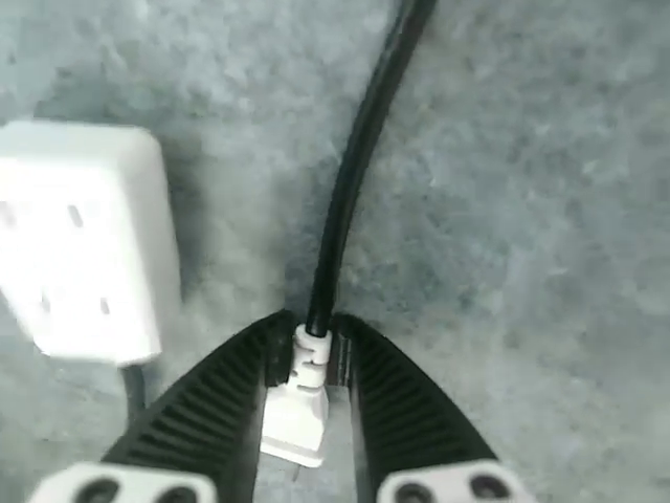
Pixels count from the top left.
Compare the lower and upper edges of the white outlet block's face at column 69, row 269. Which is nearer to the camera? upper
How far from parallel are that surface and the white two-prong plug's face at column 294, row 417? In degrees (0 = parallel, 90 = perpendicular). 2°
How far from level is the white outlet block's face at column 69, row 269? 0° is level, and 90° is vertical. 3°
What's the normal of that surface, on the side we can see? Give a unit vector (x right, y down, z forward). x=0.01, y=0.56, z=-0.83
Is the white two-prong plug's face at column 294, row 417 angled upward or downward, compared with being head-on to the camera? down
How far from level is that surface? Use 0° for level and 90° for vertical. 1°
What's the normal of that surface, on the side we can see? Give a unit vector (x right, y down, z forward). x=-0.01, y=0.53, z=-0.85
